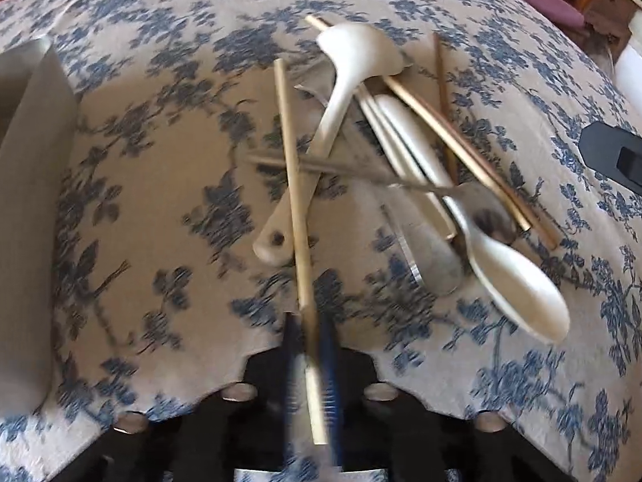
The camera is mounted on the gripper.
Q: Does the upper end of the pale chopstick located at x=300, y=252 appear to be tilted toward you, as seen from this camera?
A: No.
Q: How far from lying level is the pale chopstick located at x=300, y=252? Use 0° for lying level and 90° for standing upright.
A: 0°.
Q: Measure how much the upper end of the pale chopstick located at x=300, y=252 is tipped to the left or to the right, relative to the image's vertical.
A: Left by 6°.
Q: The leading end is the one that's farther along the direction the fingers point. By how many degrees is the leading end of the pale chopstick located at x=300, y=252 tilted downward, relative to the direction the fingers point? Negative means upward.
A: -46
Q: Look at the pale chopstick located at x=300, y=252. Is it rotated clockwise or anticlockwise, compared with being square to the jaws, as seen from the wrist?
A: Anticlockwise.
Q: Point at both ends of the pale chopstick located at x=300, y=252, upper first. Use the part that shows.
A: x=281, y=58 and x=322, y=445
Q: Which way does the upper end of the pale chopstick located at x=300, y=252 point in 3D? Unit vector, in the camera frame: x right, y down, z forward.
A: (-0.12, -0.88, 0.46)
